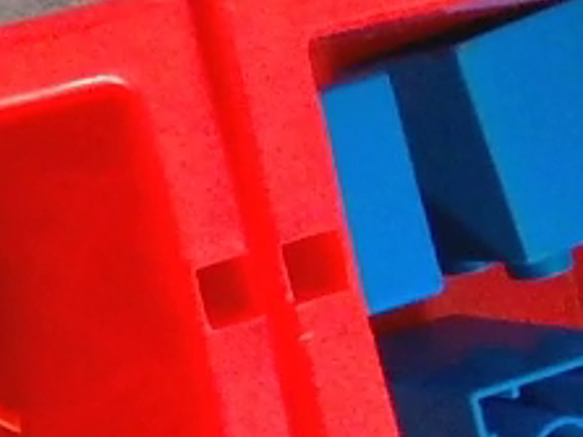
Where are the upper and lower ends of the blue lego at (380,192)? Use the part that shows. (350,79) and (411,307)
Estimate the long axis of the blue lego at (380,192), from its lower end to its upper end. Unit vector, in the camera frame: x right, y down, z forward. [-0.24, -0.96, -0.17]
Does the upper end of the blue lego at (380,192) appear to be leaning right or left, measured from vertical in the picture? Left
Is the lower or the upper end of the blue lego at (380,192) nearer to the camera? The upper end
